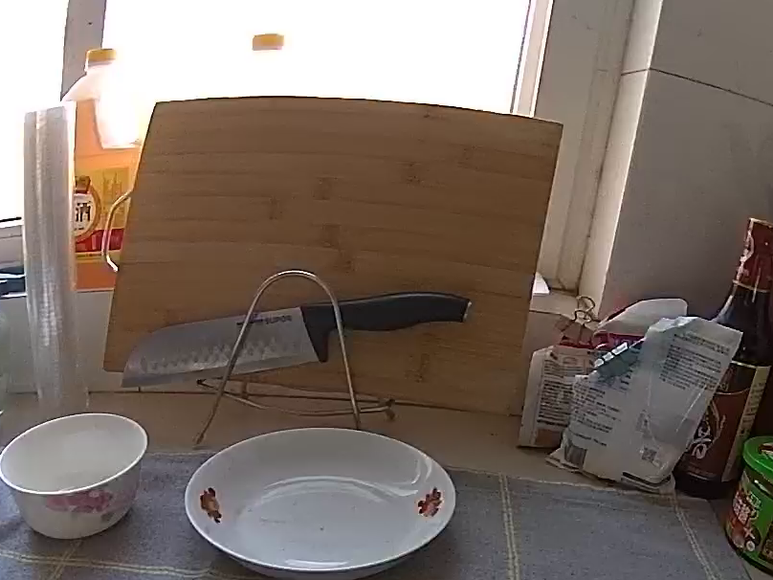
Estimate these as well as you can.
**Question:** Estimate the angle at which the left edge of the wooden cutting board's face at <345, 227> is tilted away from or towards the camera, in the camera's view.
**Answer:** away by 12°

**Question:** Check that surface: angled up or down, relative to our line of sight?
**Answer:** up

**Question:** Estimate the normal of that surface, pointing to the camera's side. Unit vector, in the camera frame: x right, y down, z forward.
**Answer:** [-0.14, -0.15, -0.98]

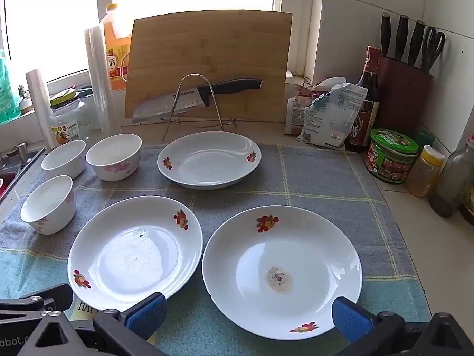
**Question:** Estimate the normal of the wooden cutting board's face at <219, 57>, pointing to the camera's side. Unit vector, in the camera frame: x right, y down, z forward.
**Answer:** [-0.14, 0.23, -0.96]

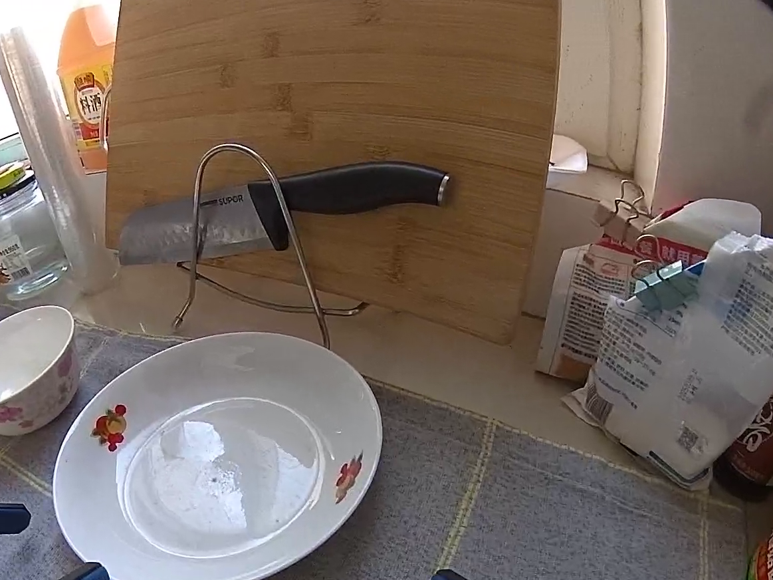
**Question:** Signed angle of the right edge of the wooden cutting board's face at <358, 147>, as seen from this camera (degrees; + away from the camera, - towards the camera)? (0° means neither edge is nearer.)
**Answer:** -27

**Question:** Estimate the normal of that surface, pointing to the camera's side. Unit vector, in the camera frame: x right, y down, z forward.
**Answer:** [-0.41, 0.11, -0.90]

